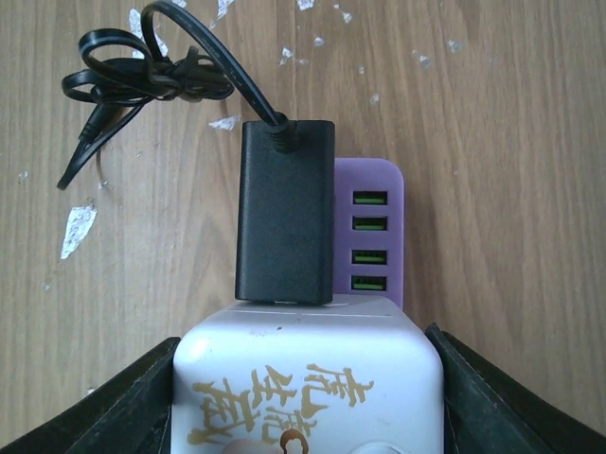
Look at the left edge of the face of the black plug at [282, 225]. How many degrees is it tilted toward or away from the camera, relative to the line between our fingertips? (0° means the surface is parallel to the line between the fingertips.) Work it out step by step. Normal (right, down, forward): x=-0.01, y=-0.15, z=-0.99
Line between the fingertips: x=1.00, y=-0.01, z=-0.01
Result: 0°
